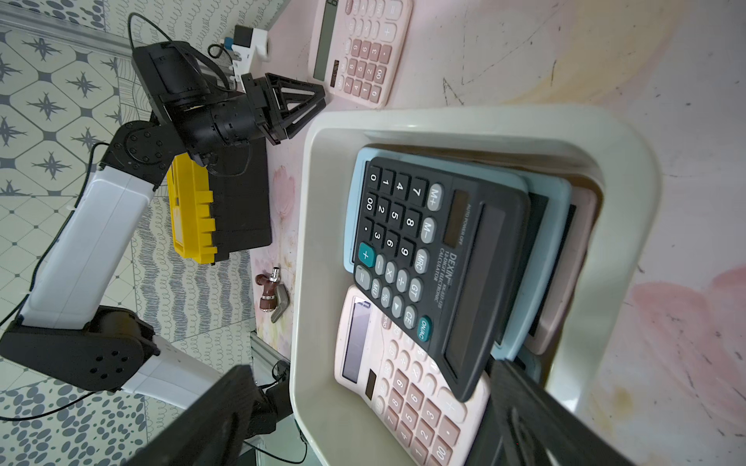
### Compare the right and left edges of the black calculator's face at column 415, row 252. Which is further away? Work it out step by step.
Normal (right, down, forward): (-0.79, 0.06, -0.61)
Result: the left edge

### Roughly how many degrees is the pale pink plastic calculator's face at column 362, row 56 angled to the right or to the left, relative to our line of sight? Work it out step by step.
Normal (right, down, forward): (-0.62, 0.17, -0.77)
Result: 42 degrees to the left

